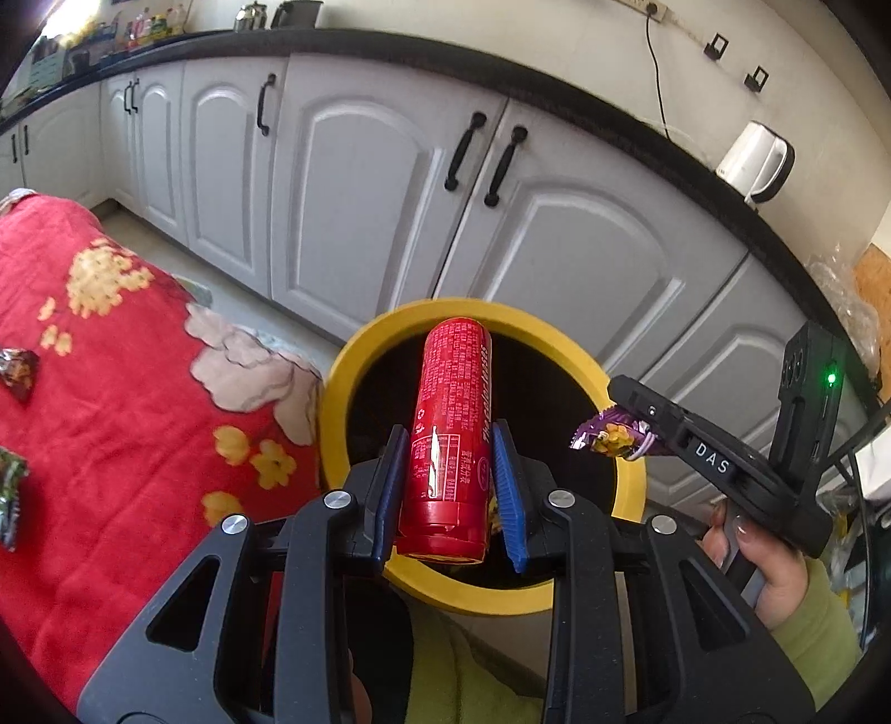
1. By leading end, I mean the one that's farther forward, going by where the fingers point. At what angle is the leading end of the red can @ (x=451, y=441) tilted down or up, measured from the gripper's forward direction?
Up by 36°.
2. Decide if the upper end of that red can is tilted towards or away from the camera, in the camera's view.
Away.
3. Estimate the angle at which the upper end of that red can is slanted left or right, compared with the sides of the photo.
Right by 5°.
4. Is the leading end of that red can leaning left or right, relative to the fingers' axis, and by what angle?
Right by 6°.
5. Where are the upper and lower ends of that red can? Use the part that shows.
(x=461, y=318) and (x=440, y=562)
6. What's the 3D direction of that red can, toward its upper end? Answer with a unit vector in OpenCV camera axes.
(0.09, -0.79, 0.60)
